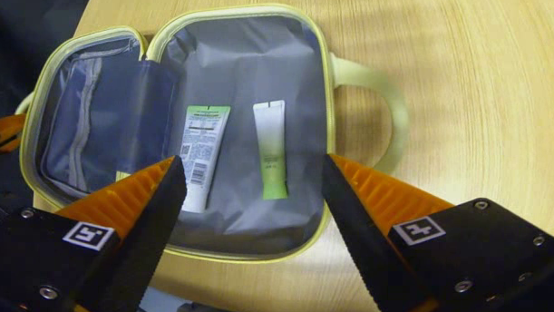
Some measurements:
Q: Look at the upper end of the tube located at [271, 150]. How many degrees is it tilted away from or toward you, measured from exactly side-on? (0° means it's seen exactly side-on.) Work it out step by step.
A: Ends: upper [268, 101]; lower [274, 199]
Axis, lower to upper (right, down, forward): x=-0.06, y=-0.99, z=0.09
Result: Away by 6°
